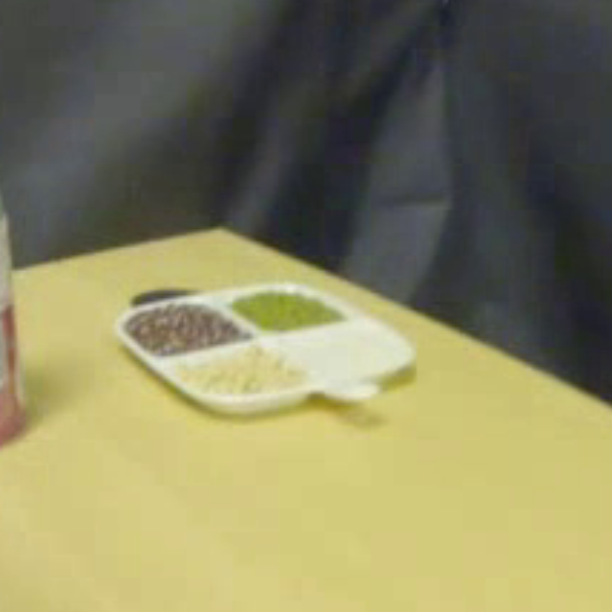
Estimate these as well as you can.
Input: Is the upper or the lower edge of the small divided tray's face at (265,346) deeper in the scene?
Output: Upper
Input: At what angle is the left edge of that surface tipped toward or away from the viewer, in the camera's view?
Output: 2 deg toward
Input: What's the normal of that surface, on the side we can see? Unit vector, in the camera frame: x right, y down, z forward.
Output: [0.04, -0.92, -0.40]
